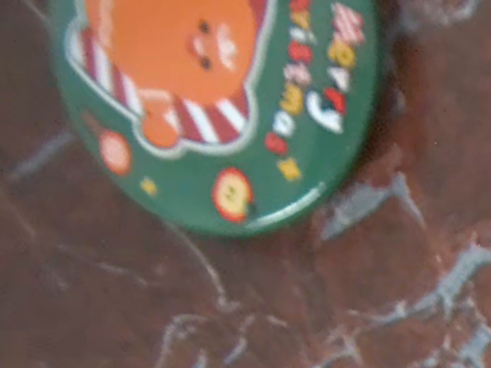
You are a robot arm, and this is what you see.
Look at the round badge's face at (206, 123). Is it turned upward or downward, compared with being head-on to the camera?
Up
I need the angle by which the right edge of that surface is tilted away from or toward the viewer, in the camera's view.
Toward by 43 degrees
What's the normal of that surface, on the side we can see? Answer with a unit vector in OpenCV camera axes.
[-0.64, -0.22, -0.74]
